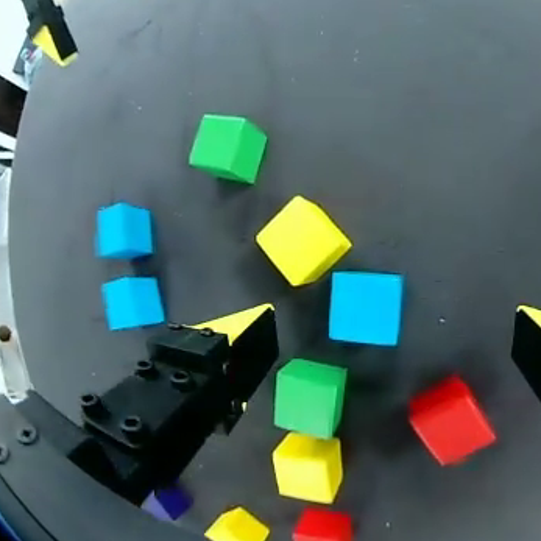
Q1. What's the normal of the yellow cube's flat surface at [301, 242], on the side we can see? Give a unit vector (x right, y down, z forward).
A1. (-0.42, 0.01, -0.91)

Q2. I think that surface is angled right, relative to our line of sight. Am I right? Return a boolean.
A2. False

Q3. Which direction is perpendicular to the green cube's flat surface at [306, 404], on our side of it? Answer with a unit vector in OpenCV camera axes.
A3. (-0.42, -0.02, -0.91)

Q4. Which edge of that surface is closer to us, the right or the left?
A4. The right edge.

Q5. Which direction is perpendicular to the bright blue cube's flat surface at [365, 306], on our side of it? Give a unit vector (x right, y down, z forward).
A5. (-0.42, -0.02, -0.91)

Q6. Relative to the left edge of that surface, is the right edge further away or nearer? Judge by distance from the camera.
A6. Nearer.

